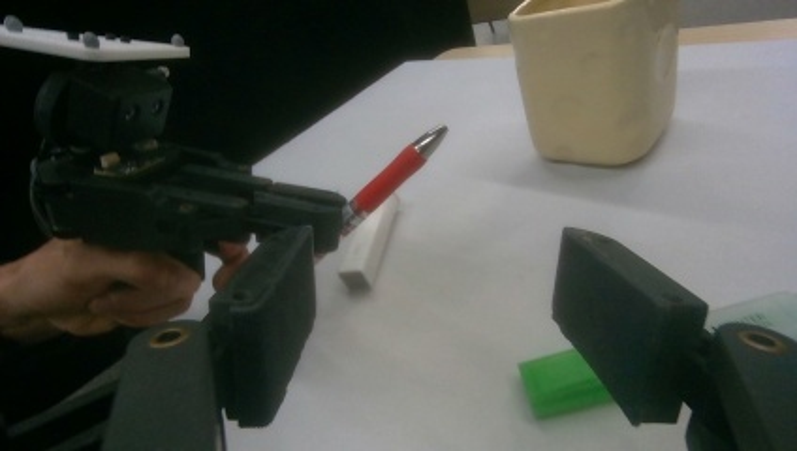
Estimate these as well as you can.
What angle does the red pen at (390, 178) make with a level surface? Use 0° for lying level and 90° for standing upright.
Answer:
21°
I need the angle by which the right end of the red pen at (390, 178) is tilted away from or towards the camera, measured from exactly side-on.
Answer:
towards by 9°
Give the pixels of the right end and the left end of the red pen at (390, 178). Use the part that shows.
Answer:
(446, 126) and (336, 229)
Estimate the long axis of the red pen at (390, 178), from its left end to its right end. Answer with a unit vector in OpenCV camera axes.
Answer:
x=0.73, y=-0.65, z=-0.21
